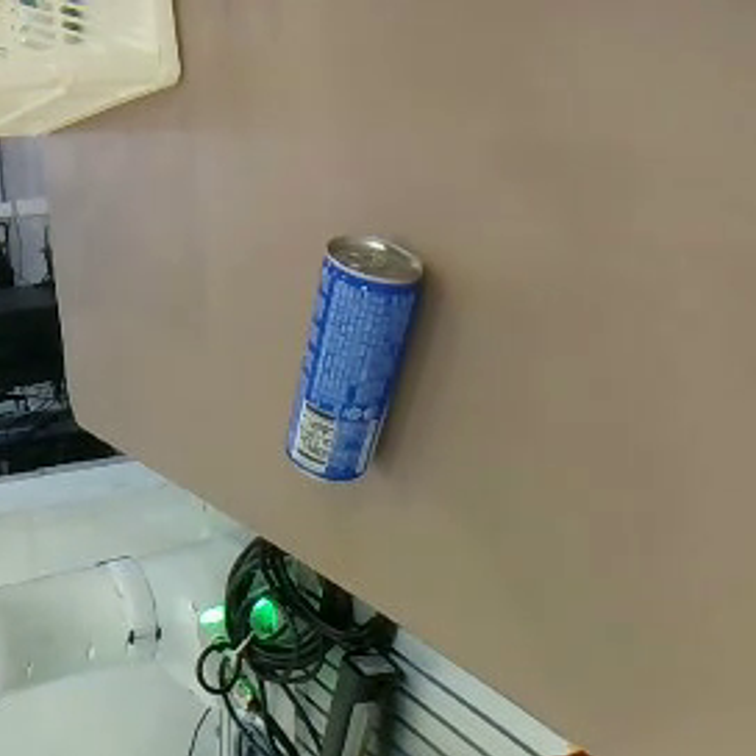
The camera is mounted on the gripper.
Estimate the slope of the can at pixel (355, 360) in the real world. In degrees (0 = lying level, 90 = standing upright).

1°.

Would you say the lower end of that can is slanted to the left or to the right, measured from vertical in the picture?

To the left.

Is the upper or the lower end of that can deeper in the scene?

The lower end.

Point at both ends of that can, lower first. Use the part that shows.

(327, 481) and (382, 238)

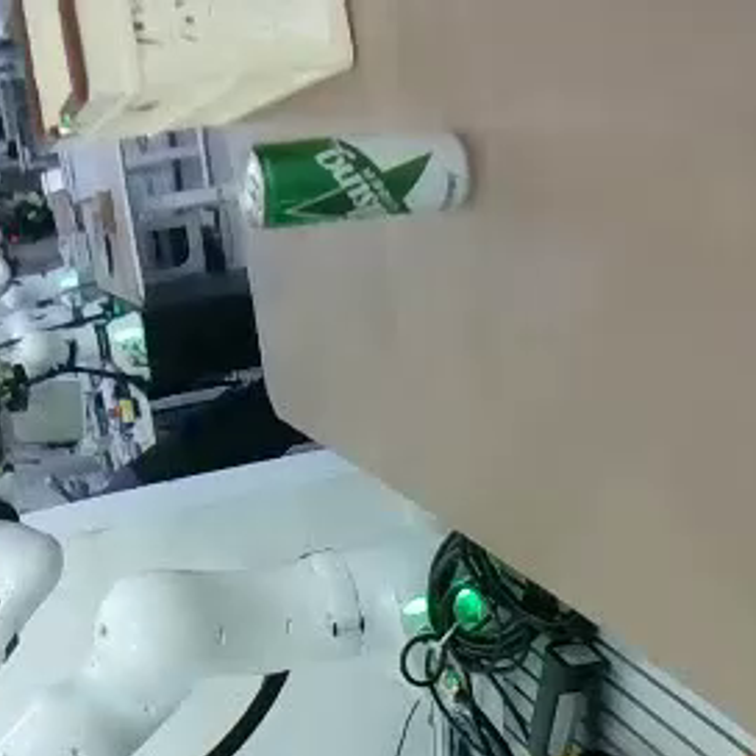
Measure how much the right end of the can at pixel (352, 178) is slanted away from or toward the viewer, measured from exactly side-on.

22° away from the viewer.

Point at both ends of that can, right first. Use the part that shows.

(467, 174) and (238, 186)

